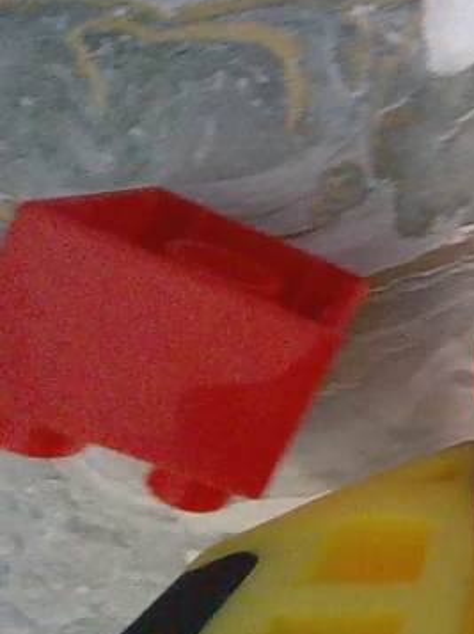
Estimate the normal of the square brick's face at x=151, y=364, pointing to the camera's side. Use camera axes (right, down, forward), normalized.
x=-0.23, y=0.24, z=-0.94
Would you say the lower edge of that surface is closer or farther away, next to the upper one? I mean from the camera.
Farther away.
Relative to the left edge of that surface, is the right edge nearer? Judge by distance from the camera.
Yes.
